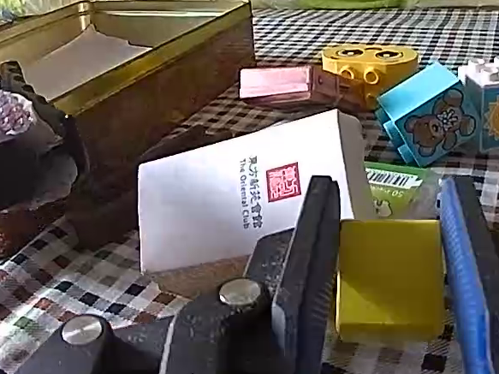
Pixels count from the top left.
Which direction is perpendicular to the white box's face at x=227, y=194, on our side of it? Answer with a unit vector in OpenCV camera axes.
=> [-0.41, -0.43, -0.80]
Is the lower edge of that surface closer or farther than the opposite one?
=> closer
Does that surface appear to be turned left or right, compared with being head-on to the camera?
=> left
